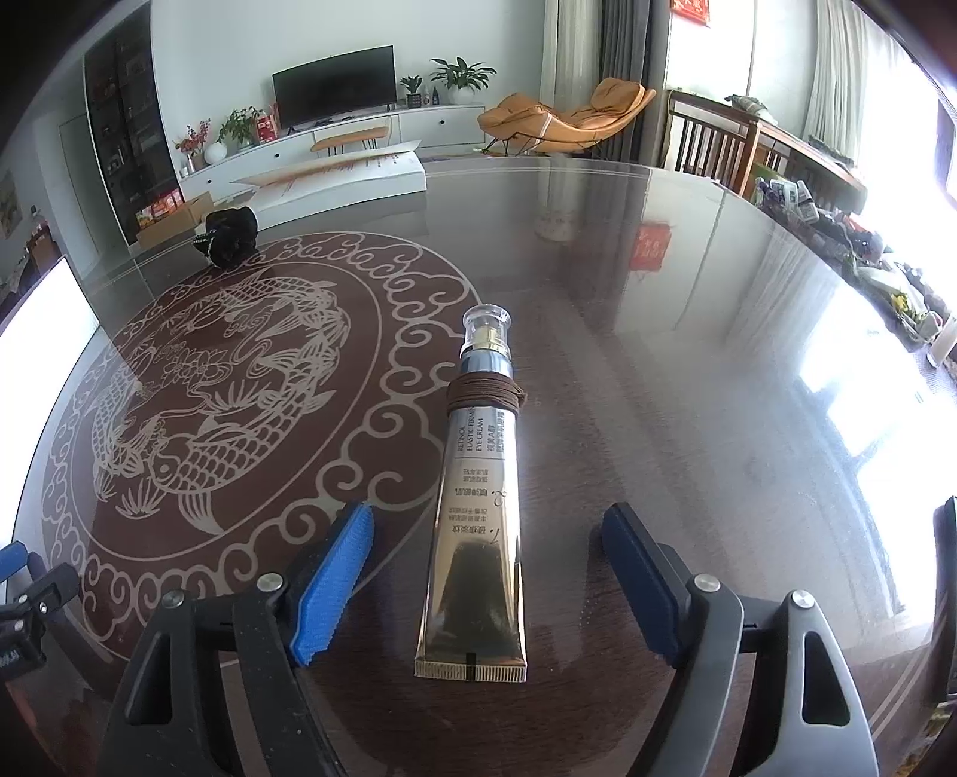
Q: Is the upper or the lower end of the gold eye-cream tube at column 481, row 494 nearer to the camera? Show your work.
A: Ends: lower column 471, row 682; upper column 490, row 304
Axis, upper to lower (right, down, forward): [-0.05, 0.83, -0.56]
Result: Lower.
